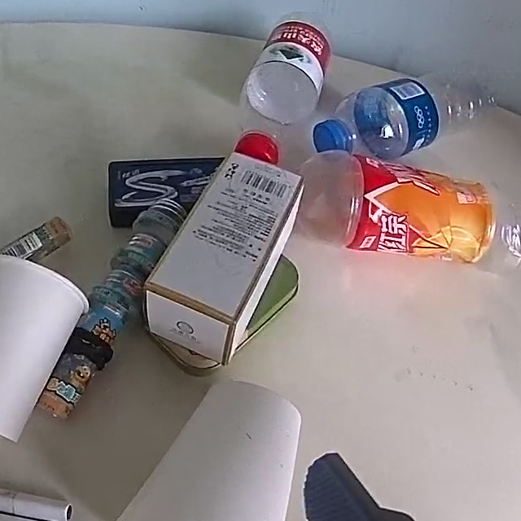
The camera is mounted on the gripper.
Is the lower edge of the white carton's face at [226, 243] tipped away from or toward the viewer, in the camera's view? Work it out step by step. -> Normal (right, down, forward): [0.15, -0.60, -0.79]
Result: toward the viewer
